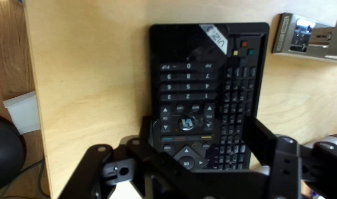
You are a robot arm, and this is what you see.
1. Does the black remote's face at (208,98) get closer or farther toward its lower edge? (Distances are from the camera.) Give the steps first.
Normal (right, down, forward): x=0.18, y=0.29, z=-0.94
Result: farther
